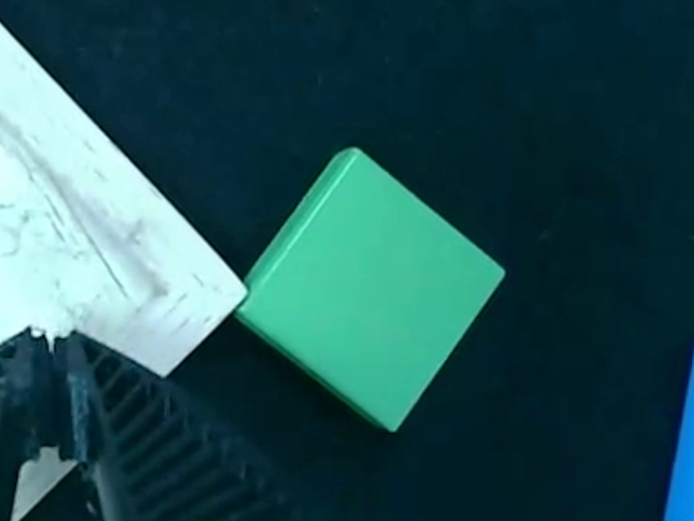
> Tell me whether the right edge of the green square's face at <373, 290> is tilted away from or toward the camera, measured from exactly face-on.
away
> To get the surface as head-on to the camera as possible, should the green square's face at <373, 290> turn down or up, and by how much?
turn it 3 degrees up
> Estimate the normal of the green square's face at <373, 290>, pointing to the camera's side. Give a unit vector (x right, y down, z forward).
[0.41, 0.02, -0.91]
